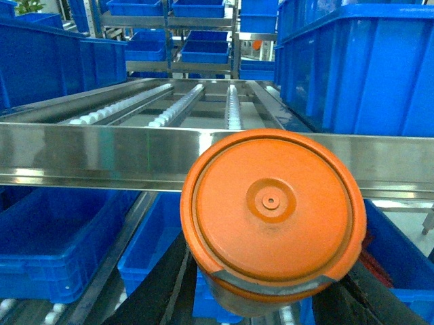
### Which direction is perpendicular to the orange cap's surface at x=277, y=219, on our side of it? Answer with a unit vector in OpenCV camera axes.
[-0.02, -0.27, -0.96]

